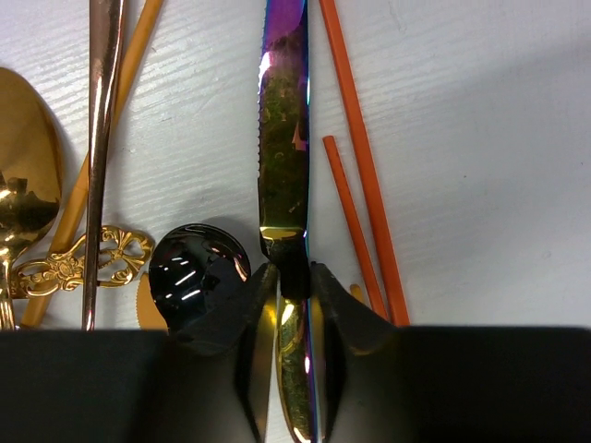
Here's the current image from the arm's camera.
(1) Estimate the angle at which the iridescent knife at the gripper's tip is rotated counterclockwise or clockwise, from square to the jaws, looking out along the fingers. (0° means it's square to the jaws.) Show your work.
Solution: Ends: upper (x=277, y=0); lower (x=298, y=442)
Axis, lower to upper (right, down, forward): x=-0.04, y=-0.98, z=-0.18
Fingers: x=0.00, y=-0.76, z=0.65
Result: Counterclockwise by 3°.
